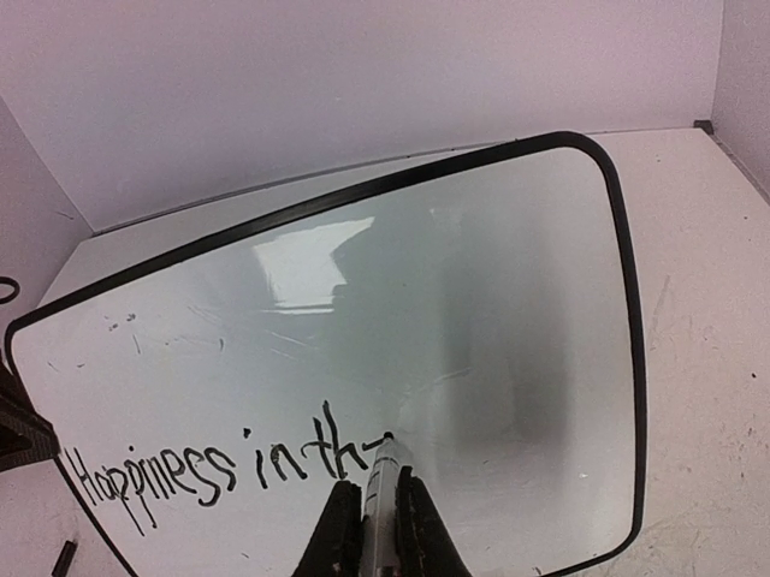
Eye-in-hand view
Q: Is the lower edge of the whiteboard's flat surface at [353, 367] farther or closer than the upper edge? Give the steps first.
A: Normal (right, down, forward): (-0.04, 0.19, -0.98)
Result: Farther
